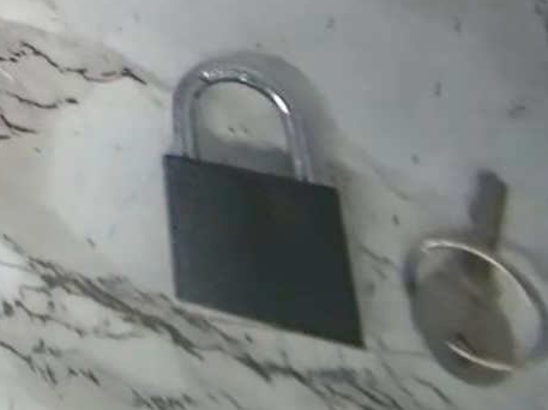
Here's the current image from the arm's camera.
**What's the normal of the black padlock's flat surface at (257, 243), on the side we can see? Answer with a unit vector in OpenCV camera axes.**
x=0.16, y=-0.12, z=-0.98

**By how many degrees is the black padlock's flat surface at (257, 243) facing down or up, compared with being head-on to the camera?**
up by 5°

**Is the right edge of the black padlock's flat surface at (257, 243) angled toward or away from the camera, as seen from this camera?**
away

